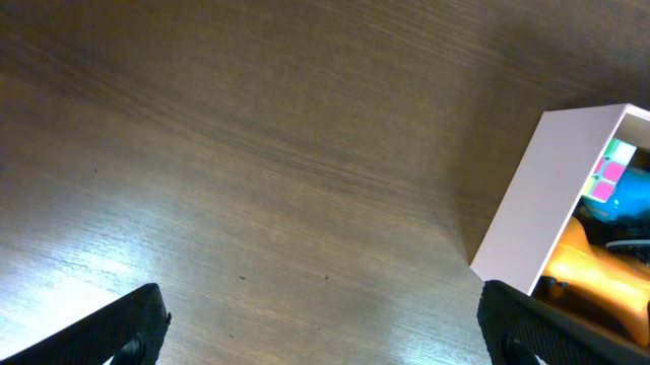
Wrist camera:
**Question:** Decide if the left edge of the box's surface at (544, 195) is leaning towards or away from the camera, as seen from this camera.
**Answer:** away

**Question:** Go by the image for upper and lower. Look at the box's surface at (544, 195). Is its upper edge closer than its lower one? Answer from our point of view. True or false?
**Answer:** false

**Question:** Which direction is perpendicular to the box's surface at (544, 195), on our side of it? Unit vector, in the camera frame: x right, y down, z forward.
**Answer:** x=-0.93, y=-0.37, z=-0.03

